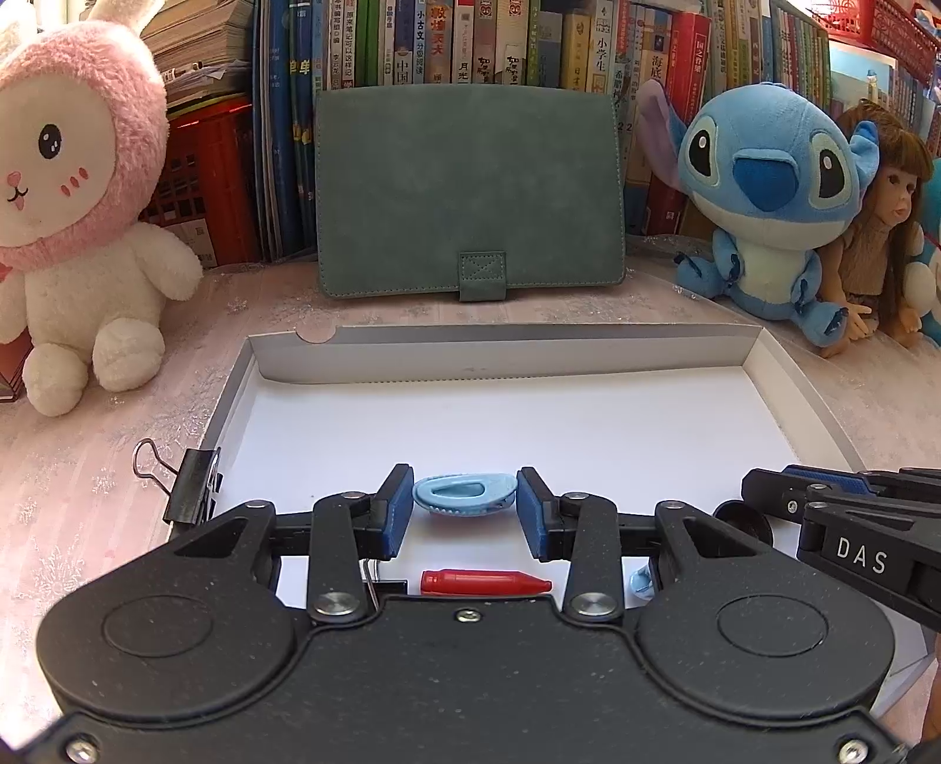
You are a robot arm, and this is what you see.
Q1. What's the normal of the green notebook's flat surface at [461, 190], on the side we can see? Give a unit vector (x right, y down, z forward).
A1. [0.15, 0.25, -0.96]

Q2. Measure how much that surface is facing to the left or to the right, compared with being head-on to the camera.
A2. right by 8 deg

